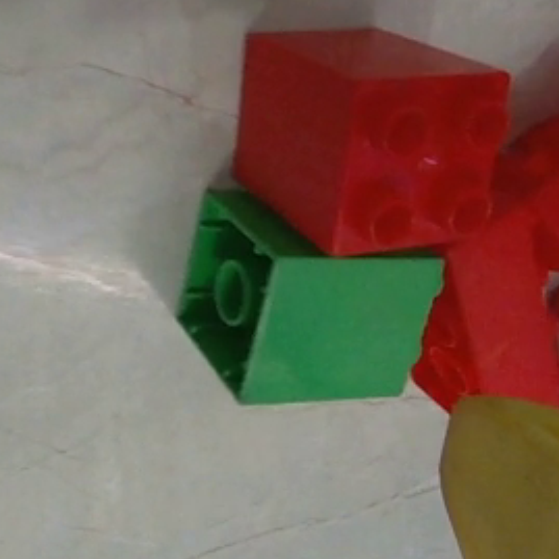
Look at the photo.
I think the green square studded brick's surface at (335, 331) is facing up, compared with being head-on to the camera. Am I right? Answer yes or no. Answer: No
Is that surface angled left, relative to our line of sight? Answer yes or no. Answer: No
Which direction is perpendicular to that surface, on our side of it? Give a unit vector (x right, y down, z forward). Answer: x=0.48, y=0.47, z=-0.74
